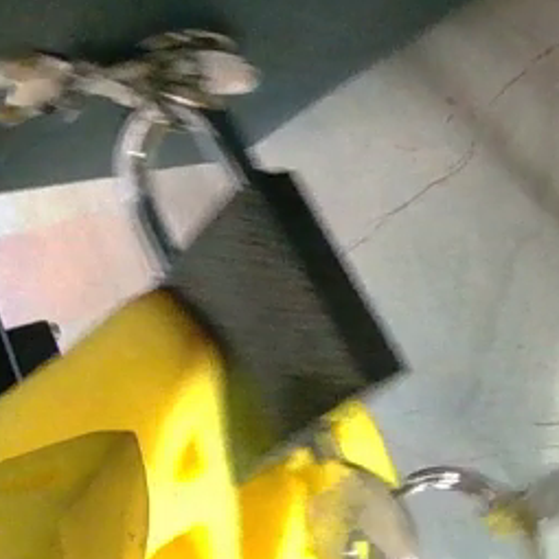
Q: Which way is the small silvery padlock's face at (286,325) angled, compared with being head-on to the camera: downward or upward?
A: Down
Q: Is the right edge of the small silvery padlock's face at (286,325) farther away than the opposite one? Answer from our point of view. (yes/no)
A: No
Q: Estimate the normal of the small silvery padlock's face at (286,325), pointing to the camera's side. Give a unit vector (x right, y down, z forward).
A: x=-0.66, y=0.23, z=-0.72
